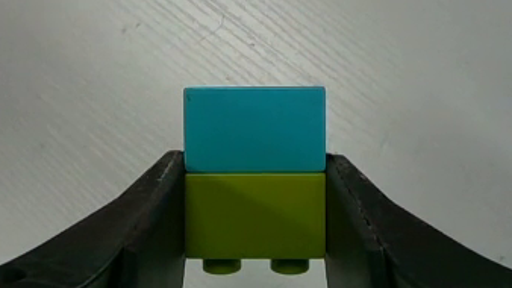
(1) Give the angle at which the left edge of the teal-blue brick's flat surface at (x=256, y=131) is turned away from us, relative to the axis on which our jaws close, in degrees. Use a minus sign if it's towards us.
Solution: 0
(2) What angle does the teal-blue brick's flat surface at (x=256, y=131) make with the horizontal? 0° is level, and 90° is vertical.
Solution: 13 degrees
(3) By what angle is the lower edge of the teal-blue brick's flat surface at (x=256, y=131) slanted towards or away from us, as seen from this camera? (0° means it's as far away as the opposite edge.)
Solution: 0 degrees
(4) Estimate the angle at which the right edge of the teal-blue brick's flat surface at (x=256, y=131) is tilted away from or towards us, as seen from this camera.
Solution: 0 degrees
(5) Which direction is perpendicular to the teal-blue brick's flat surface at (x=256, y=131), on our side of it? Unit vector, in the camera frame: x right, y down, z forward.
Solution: (-0.01, 0.02, -1.00)
